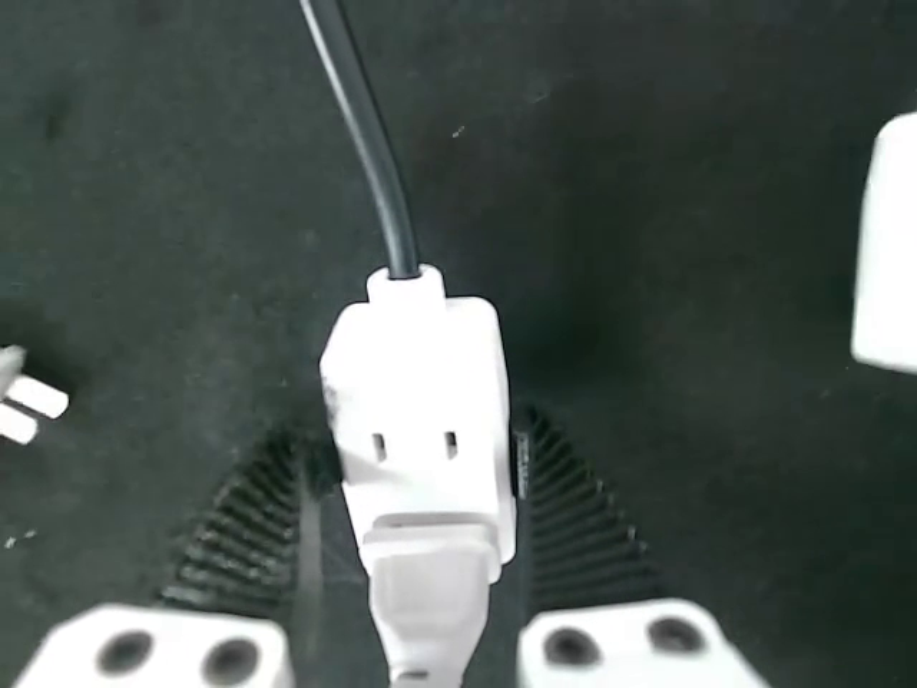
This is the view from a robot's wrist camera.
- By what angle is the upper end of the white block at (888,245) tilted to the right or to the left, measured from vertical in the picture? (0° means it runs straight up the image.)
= right by 3 degrees
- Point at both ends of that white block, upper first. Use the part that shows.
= (894,114) and (880,370)
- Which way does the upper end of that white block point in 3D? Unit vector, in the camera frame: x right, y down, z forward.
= x=-0.06, y=-0.98, z=-0.20
